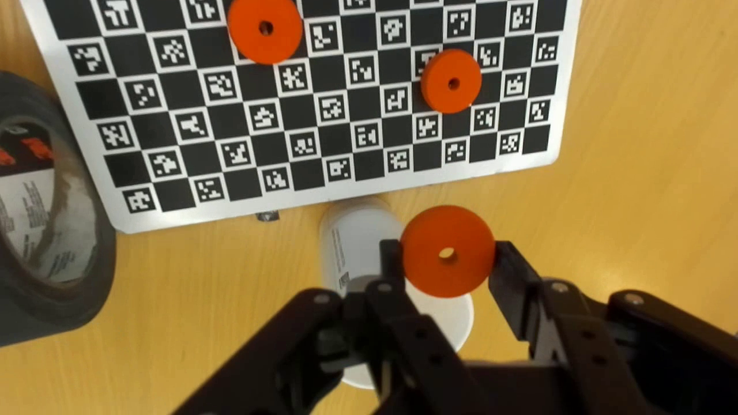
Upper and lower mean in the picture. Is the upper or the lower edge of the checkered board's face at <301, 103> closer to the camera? Upper
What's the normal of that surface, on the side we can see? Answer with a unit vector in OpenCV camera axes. [0.23, 0.44, -0.87]
